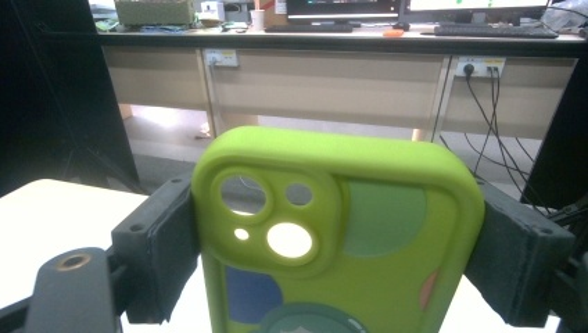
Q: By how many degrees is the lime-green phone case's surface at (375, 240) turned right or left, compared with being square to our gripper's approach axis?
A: Left by 7 degrees
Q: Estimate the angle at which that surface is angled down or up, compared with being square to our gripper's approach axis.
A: Down by 3 degrees
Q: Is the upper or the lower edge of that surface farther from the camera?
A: The lower edge
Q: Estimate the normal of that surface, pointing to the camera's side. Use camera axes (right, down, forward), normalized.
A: (-0.11, 0.35, -0.93)
